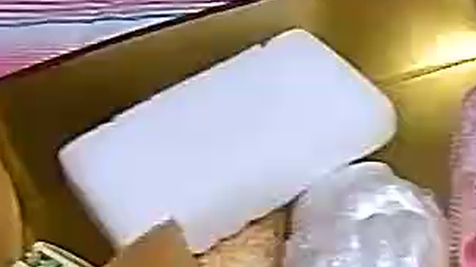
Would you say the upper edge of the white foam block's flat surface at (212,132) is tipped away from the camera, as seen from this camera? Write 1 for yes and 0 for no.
1
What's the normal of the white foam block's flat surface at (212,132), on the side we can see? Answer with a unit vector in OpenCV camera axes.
x=-0.08, y=-0.69, z=-0.72
